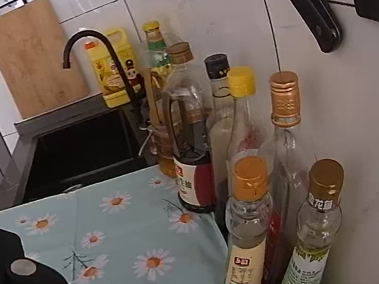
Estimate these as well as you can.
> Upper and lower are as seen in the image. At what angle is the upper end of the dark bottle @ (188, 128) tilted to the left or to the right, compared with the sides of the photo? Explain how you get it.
Ends: upper (172, 44); lower (194, 213)
Result: 7 degrees left
